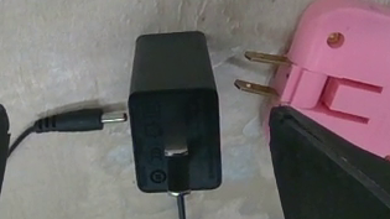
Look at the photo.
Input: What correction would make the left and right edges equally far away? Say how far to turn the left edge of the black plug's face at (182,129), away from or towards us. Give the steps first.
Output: Normal (right, down, forward): (0.06, 0.45, -0.89)
Result: Turn it away from us by 3 degrees
